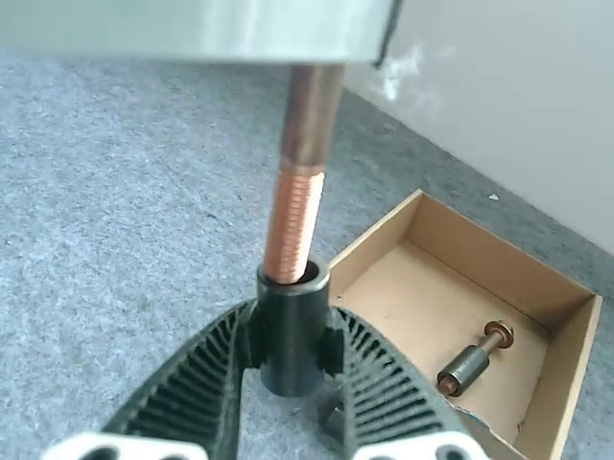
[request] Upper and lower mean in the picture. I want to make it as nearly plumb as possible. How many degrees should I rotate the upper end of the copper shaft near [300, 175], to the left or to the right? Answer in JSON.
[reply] {"turn": "right", "degrees": 1}
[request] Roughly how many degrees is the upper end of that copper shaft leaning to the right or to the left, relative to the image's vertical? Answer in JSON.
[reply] {"direction": "right", "degrees": 11}
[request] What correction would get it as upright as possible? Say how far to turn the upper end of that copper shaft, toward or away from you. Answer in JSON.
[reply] {"turn": "toward", "degrees": 17}
